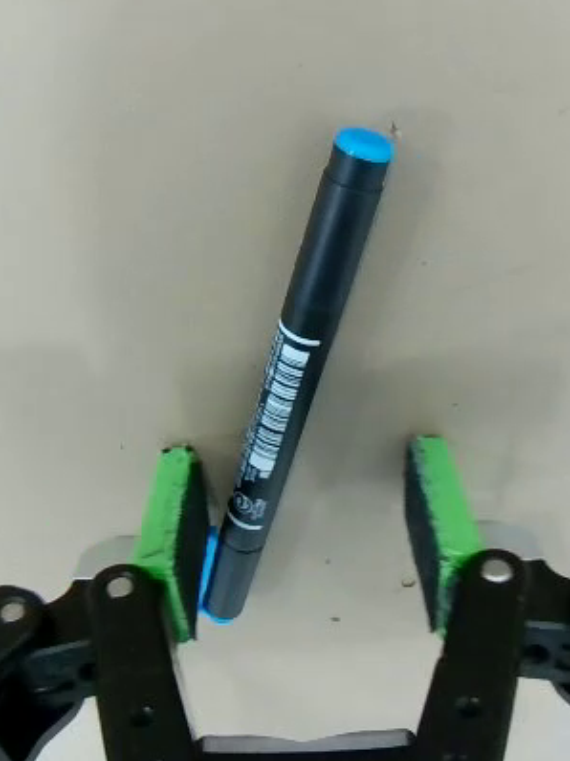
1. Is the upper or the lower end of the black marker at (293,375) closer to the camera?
the upper end
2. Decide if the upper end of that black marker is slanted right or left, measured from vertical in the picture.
right
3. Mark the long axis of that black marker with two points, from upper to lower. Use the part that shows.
(367,130) and (218,620)
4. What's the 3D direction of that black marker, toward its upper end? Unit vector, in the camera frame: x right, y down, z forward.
x=0.22, y=-0.76, z=-0.61
